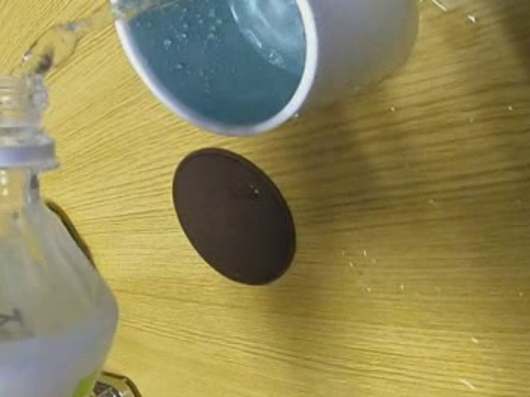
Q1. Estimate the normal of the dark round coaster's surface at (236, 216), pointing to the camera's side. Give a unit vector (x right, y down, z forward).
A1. x=-0.56, y=0.37, z=-0.74

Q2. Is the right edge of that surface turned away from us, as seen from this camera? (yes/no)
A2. No

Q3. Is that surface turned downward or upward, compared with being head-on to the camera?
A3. Downward

